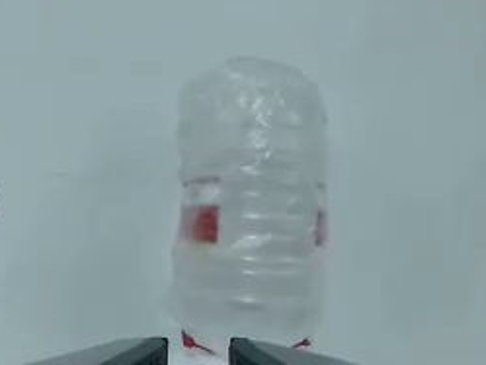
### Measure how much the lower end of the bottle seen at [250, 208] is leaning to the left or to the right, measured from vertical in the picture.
1° left

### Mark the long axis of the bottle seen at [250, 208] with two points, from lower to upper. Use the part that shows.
[245, 358] and [249, 59]

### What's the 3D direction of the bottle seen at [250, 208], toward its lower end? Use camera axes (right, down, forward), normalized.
(-0.01, 0.99, -0.10)

